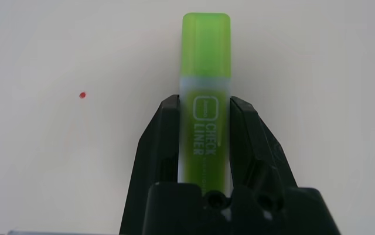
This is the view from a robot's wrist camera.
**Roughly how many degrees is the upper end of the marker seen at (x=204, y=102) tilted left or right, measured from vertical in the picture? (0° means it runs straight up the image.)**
0 degrees

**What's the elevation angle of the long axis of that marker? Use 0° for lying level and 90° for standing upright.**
7 degrees

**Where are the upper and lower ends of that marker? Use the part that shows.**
(x=204, y=12) and (x=204, y=194)

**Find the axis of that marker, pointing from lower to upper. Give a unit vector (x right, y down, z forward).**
(0.01, -1.00, 0.01)

